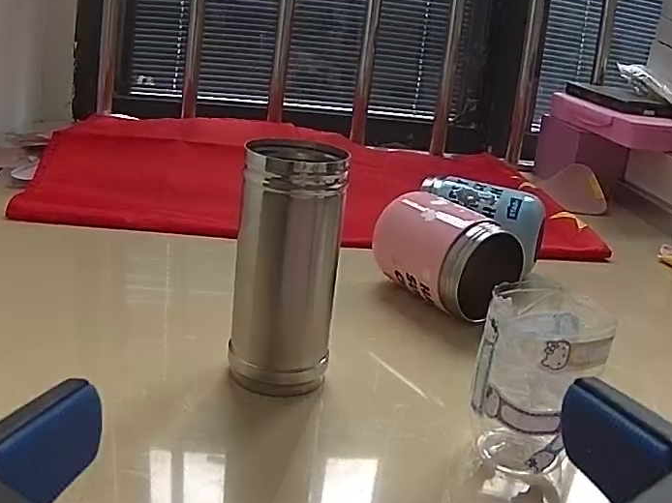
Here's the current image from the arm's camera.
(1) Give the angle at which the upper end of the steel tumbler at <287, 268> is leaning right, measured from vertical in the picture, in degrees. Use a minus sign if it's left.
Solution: 5
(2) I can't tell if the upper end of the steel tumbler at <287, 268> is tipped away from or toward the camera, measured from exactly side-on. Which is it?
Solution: toward
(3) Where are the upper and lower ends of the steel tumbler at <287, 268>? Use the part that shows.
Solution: <299, 140> and <275, 396>
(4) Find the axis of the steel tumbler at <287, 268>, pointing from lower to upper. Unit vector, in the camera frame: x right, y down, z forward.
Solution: (0.11, -0.94, -0.31)
